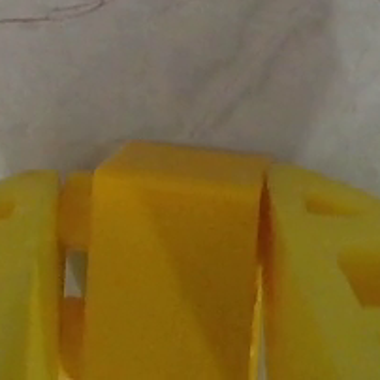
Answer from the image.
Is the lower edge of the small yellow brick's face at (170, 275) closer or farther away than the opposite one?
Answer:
Farther away.
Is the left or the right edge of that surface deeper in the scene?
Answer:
The left edge.
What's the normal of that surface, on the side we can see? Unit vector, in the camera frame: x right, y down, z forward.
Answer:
(-0.13, 0.35, -0.93)
